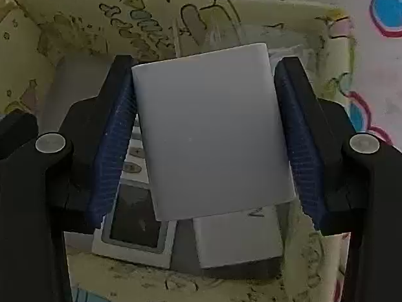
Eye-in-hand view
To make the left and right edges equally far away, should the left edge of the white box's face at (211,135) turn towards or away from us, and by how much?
turn it 8° towards us

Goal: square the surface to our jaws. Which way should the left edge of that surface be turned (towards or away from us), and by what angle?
turn it 9° towards us

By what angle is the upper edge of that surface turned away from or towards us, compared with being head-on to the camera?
4° towards

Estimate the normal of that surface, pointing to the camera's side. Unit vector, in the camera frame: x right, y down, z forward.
(-0.17, 0.11, -0.98)

